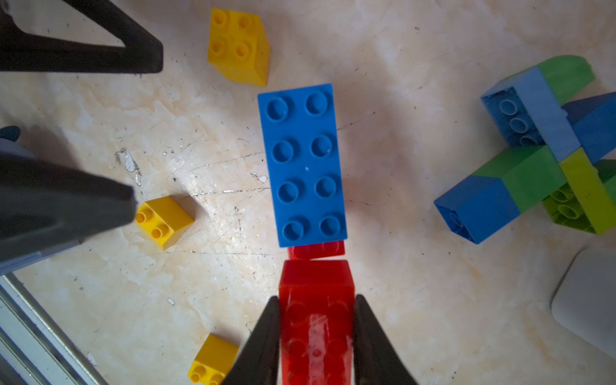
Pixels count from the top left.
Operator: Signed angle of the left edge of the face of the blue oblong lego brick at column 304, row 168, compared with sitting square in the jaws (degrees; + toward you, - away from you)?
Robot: 1
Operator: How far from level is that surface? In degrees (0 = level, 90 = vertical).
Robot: 1°
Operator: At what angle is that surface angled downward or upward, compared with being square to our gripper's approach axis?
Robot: upward by 19°
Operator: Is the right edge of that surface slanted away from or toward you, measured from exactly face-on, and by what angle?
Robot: toward me by 1°
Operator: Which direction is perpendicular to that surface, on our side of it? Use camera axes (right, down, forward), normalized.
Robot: (0.00, 0.15, -0.99)
